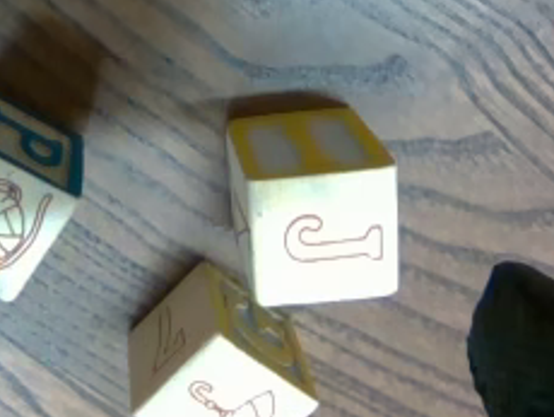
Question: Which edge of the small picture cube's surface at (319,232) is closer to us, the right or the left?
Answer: left

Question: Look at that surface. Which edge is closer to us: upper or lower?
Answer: upper

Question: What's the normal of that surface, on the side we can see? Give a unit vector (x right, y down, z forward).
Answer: (0.20, 0.48, -0.86)

